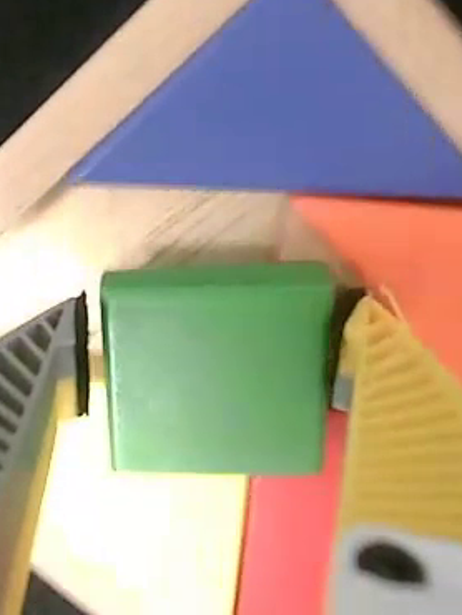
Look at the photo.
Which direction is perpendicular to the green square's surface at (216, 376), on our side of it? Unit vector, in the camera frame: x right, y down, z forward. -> [0.15, 0.45, -0.88]
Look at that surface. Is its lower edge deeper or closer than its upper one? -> Deeper.
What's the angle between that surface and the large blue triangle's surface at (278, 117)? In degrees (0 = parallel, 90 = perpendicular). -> 8 degrees.
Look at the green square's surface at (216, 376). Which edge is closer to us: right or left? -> Left.
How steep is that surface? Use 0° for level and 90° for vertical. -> 3 degrees.
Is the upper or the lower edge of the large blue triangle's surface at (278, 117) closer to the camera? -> Upper.
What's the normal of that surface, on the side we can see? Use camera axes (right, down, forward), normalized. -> [0.07, 0.55, -0.83]
